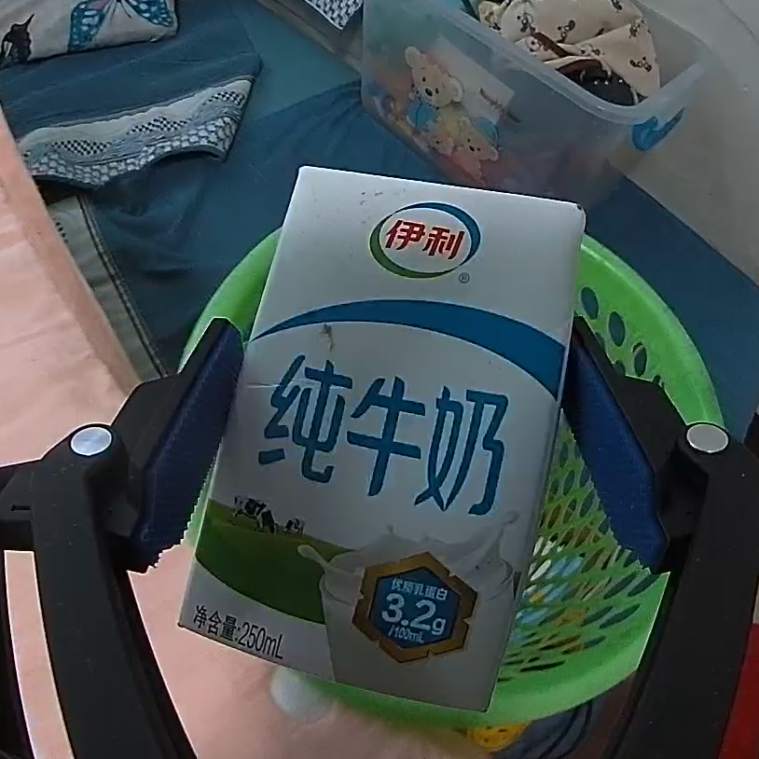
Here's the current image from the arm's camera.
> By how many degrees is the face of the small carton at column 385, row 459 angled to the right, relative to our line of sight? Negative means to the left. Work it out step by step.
Normal (right, down, forward): [-0.14, -0.22, -0.97]
Result: -7
